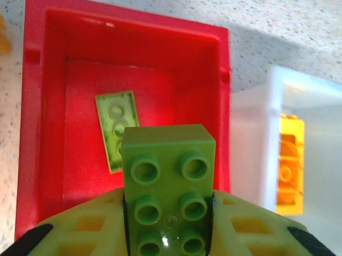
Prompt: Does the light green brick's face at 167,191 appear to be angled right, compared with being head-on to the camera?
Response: yes

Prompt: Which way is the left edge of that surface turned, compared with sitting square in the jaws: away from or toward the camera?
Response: toward

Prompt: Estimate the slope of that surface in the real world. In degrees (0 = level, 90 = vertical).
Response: 21 deg

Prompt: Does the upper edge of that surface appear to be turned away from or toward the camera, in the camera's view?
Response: toward

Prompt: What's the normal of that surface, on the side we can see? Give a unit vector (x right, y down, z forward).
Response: (0.17, 0.27, -0.95)

